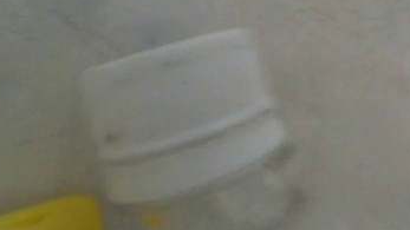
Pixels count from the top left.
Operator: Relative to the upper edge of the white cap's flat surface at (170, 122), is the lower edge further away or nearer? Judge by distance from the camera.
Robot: further away
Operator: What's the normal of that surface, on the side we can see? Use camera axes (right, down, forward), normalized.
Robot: [0.15, 0.19, -0.97]
